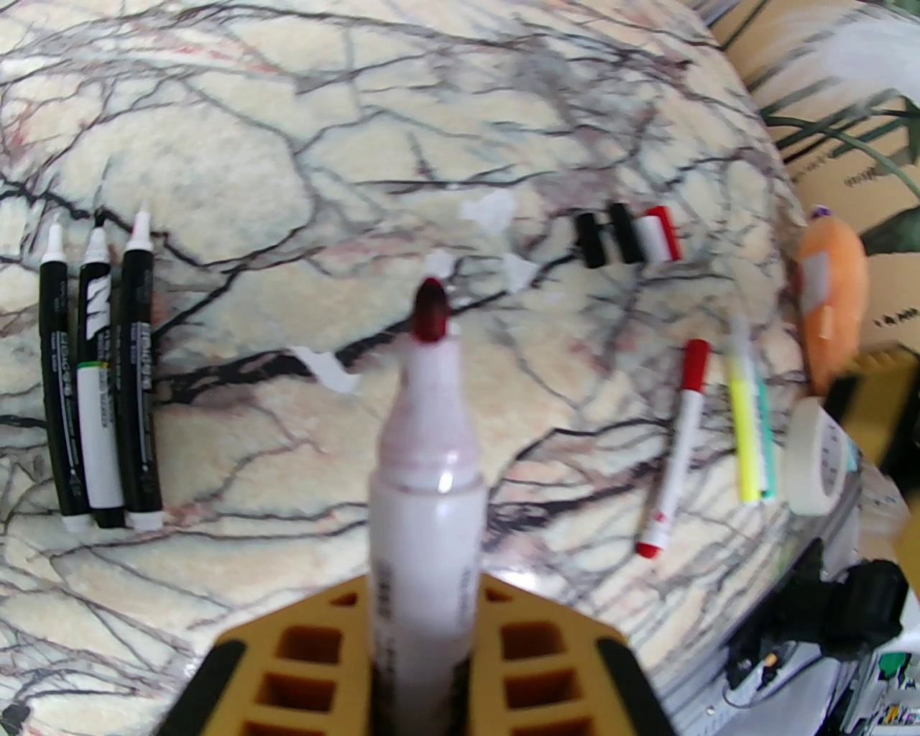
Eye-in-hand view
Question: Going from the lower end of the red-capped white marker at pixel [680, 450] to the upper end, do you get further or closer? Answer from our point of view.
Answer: further

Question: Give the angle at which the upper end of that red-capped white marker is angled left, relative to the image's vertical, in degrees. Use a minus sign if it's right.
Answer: -13

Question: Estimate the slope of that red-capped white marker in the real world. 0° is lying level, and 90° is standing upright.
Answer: 0 deg

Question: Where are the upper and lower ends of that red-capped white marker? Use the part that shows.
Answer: [700, 339] and [649, 558]

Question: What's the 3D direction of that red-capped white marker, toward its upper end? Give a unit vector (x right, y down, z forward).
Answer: [0.35, -0.88, 0.32]

